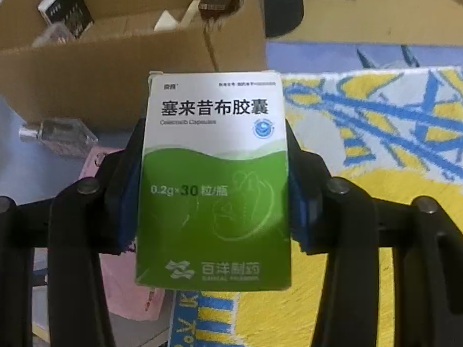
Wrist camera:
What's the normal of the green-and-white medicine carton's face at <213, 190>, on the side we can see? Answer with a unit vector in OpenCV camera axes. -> (-0.03, -0.18, -0.98)
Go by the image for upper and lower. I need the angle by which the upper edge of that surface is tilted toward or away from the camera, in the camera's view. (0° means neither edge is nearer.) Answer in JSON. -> {"direction": "away", "degrees": 7}
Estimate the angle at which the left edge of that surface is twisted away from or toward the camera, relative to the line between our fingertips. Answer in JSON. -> {"direction": "away", "degrees": 5}
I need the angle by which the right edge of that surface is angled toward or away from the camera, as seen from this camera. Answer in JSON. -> {"direction": "toward", "degrees": 4}
